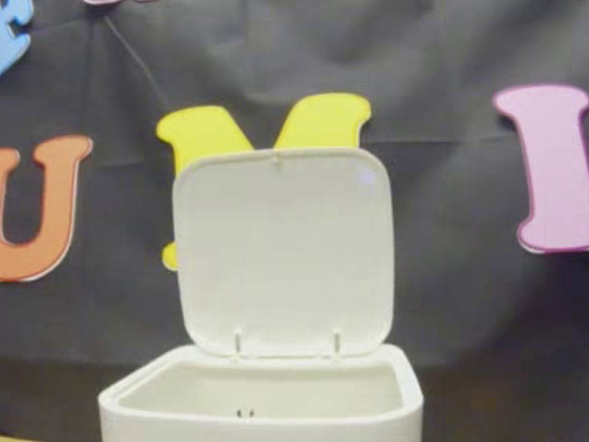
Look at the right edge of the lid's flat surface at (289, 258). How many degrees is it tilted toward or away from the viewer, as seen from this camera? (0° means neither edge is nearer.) toward the viewer by 8°
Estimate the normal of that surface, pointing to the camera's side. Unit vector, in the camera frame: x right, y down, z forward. [-0.12, 0.06, -0.99]
